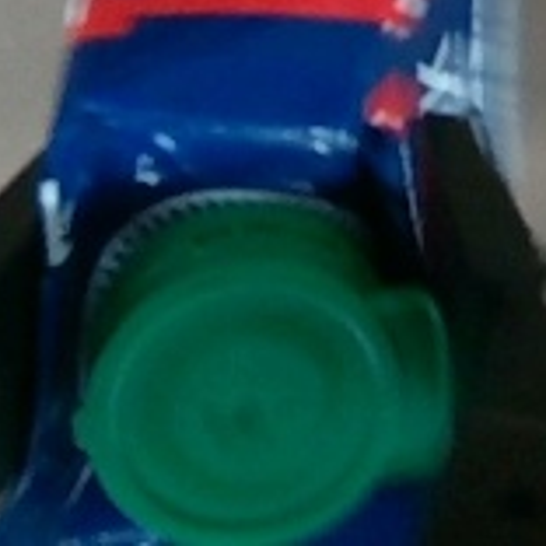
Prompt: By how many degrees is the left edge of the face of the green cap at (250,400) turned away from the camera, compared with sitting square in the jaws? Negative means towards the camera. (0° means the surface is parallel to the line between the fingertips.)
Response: -5

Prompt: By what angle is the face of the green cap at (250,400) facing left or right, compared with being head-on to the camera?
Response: right by 1°

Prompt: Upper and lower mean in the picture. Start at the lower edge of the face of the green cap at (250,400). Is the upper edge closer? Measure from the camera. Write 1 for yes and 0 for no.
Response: 1

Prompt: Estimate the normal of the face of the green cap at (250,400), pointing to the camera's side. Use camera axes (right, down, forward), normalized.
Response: (0.02, 0.40, -0.91)

